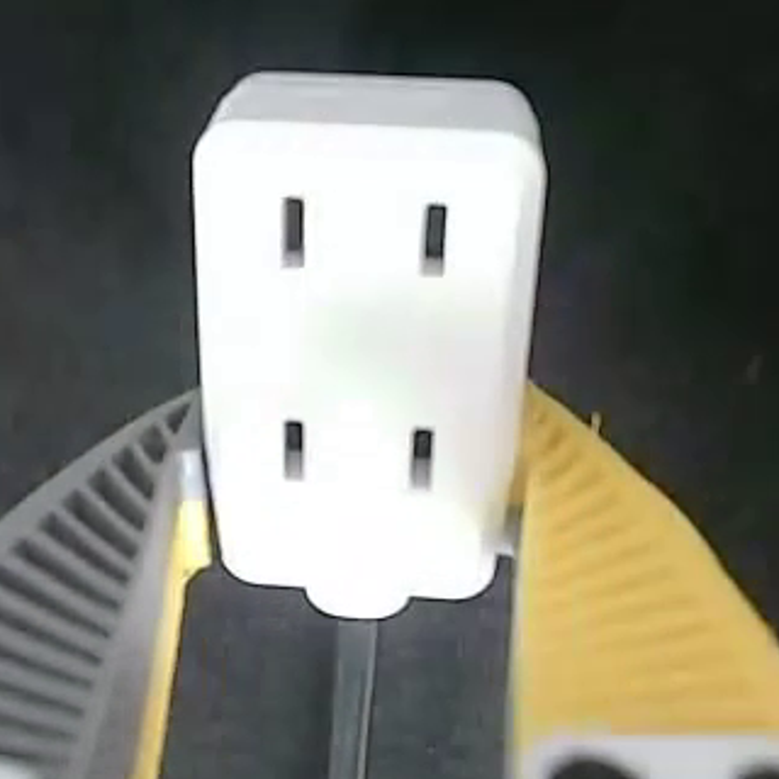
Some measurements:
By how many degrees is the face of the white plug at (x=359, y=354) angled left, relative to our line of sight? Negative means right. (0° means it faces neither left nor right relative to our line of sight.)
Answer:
6
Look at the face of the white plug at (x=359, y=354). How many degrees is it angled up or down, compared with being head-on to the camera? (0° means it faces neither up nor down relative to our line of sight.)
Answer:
down by 30°
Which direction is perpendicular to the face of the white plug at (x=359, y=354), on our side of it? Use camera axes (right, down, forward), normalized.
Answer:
(-0.06, 0.53, -0.85)
